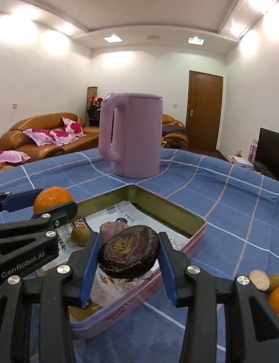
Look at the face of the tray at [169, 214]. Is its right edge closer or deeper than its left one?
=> closer
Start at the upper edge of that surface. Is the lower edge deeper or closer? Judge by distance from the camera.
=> deeper
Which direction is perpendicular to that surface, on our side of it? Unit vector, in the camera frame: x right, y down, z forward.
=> [-0.72, 0.30, -0.63]
